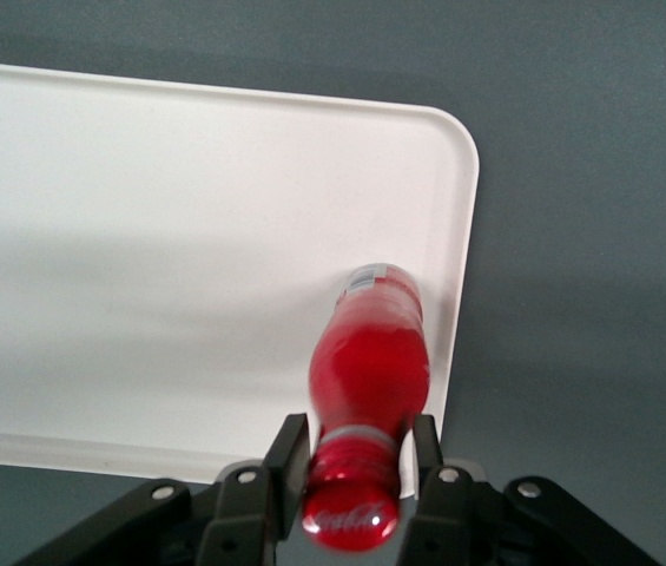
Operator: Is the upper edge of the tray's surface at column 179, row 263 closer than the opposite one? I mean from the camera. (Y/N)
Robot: Y
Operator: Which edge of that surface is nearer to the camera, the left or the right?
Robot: The right edge.
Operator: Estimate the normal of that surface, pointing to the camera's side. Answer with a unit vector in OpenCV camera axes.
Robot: x=-0.11, y=0.25, z=-0.96
